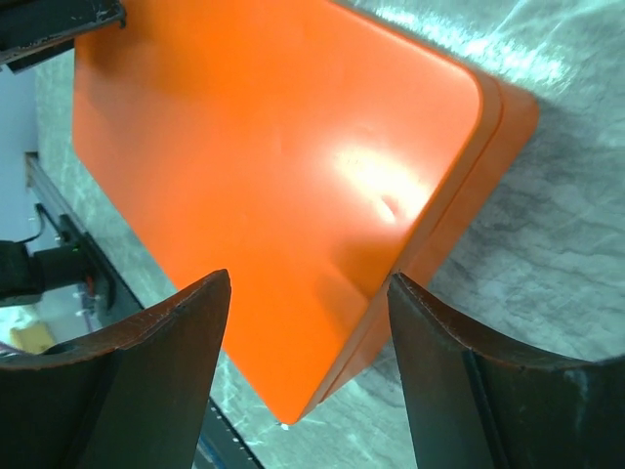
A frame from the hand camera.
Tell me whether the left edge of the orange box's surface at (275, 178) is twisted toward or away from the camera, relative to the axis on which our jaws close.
Away from the camera.
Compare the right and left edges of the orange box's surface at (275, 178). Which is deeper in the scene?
The left edge.
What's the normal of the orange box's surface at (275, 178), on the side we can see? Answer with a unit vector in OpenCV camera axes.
x=-0.66, y=0.18, z=-0.73
